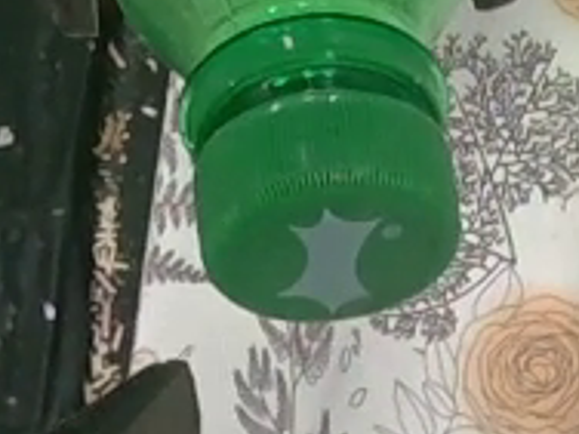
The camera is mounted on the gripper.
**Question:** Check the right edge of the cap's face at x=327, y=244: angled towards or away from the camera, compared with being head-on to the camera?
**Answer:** away

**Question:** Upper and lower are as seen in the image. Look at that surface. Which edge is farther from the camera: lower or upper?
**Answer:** lower

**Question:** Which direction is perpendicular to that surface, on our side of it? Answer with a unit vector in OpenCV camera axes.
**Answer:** (0.09, 0.70, -0.71)

